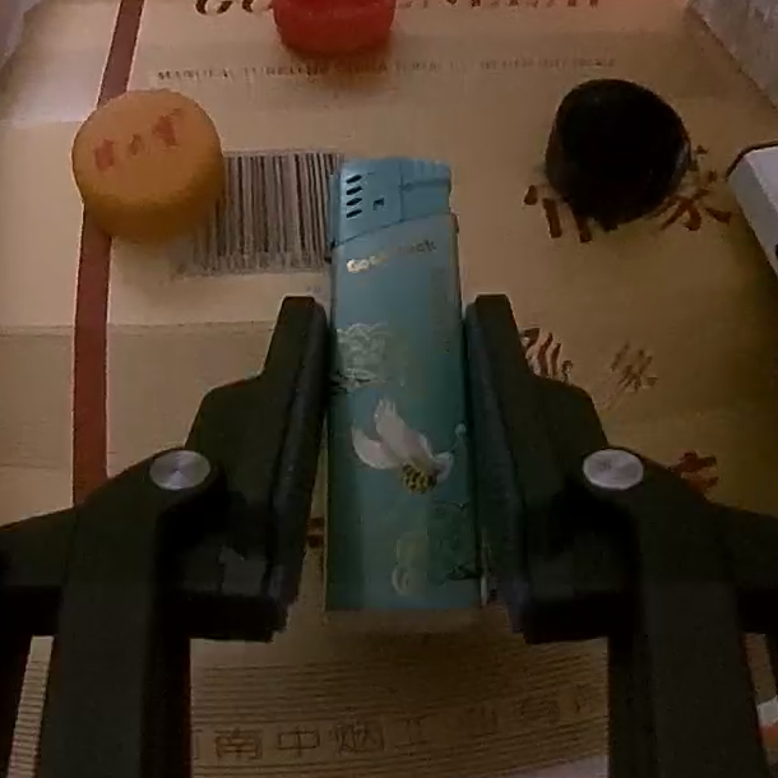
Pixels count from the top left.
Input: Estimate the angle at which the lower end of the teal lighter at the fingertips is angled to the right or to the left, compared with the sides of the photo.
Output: Right by 2 deg.
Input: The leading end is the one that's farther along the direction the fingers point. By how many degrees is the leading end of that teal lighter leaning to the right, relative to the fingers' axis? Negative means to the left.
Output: -2
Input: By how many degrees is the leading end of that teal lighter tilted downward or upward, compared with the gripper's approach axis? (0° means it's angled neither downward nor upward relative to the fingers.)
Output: Up by 35 deg.
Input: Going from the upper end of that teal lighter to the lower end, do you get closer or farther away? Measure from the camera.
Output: Closer.
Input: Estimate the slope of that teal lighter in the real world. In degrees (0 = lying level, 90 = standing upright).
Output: 1 deg.
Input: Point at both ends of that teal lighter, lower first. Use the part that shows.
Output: (404, 615) and (391, 157)
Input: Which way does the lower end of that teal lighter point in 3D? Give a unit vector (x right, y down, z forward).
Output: x=0.02, y=0.94, z=-0.34
